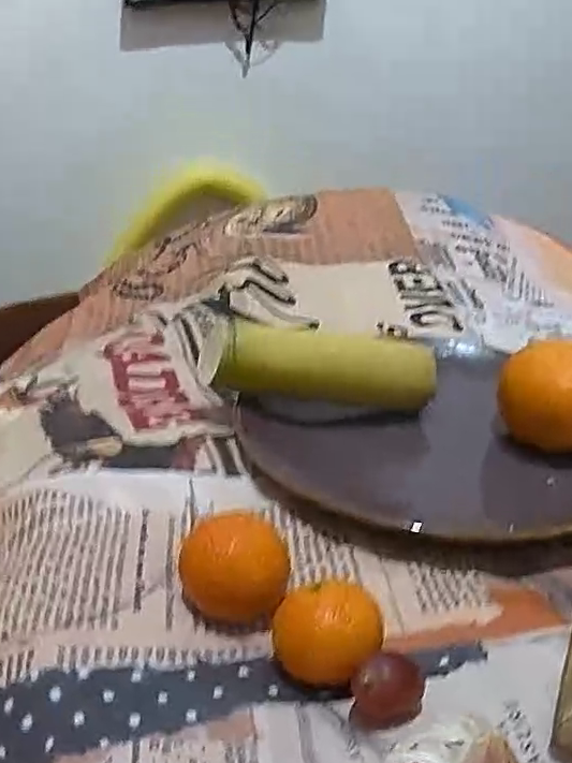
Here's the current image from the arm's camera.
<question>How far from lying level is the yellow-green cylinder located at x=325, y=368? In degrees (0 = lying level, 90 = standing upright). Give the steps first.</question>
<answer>Ends: right x=435, y=387; left x=214, y=355
Axis, left to right (right, down, forward): x=0.98, y=0.14, z=0.11
Up: x=0.02, y=-0.90, z=-0.44
Result: 9°.</answer>
